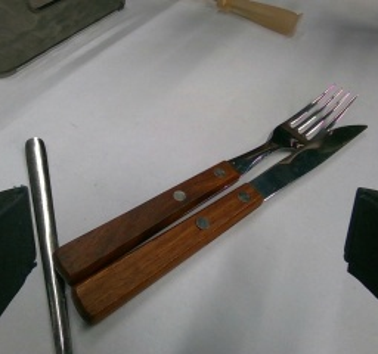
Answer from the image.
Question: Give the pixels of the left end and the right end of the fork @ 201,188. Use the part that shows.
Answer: 59,271 and 355,97

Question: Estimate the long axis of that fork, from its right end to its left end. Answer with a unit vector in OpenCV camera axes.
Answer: x=-0.72, y=0.40, z=-0.57

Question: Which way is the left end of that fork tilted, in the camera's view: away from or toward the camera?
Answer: toward

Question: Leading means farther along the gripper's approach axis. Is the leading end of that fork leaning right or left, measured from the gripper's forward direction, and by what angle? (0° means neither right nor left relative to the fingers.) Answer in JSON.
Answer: {"direction": "right", "degrees": 52}

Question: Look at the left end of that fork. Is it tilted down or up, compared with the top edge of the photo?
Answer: down

